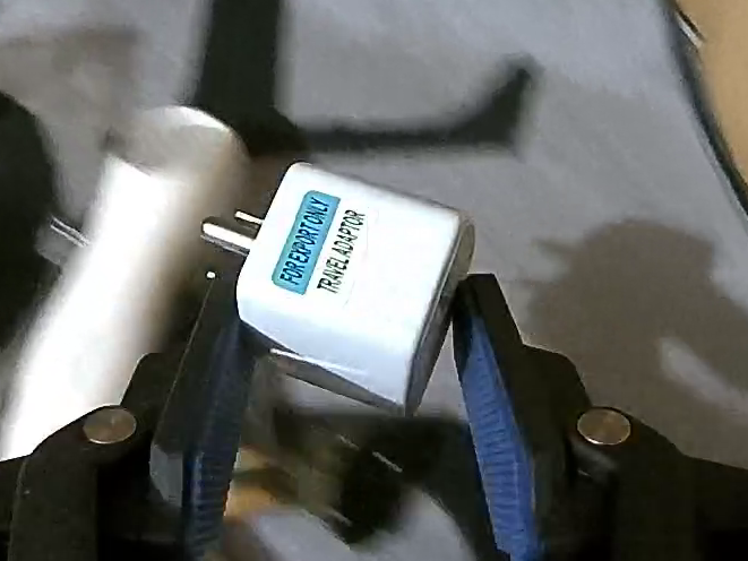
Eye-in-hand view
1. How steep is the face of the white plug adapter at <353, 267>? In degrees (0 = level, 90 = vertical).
18°
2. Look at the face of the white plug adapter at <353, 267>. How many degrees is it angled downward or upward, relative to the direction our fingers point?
Upward by 40°
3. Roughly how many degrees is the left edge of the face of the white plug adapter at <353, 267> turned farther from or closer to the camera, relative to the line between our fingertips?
Farther from the camera by 6°
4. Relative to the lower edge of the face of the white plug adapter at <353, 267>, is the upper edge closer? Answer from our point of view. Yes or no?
No
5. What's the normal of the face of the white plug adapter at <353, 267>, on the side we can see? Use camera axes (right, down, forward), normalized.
x=-0.06, y=-0.23, z=-0.97
